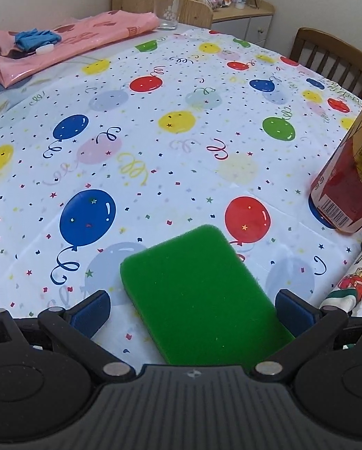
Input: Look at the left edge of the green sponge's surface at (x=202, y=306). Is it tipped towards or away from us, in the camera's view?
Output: towards
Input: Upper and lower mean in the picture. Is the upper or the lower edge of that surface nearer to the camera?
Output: lower
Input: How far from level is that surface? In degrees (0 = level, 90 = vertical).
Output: 1°
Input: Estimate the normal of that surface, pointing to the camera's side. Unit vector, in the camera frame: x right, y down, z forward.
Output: x=0.07, y=-0.51, z=-0.85
